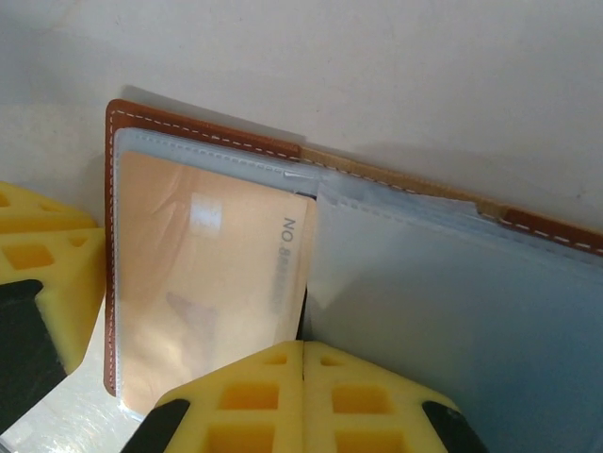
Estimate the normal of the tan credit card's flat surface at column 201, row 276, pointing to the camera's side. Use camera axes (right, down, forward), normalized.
[-0.34, 0.24, -0.91]
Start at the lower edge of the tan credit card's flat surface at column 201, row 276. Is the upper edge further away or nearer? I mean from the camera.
Nearer.
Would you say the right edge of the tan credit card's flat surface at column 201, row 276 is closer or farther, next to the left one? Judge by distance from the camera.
Closer.
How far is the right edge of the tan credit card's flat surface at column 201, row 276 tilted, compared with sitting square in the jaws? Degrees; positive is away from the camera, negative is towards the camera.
-20
